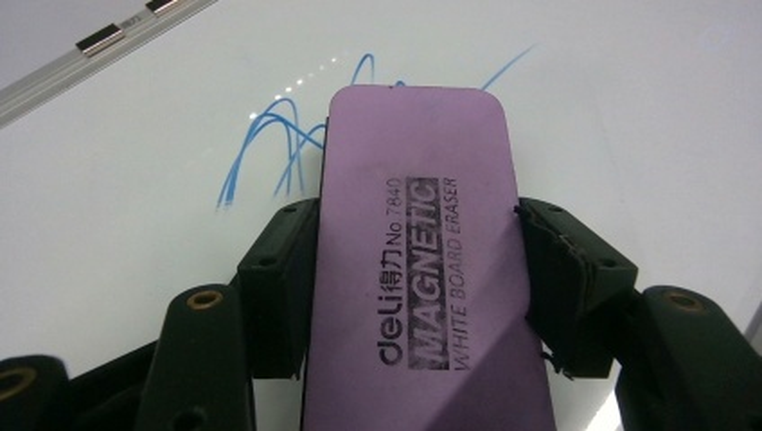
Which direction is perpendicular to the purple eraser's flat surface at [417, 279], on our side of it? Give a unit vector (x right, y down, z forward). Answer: x=0.04, y=-0.41, z=-0.91
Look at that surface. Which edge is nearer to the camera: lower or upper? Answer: Lower
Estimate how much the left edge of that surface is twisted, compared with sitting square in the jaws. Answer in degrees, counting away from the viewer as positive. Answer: -2
